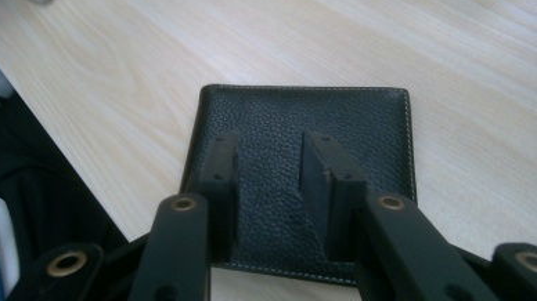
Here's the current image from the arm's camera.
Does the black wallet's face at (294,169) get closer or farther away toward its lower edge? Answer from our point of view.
Closer
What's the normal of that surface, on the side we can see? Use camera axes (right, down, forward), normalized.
x=-0.09, y=-0.35, z=-0.93
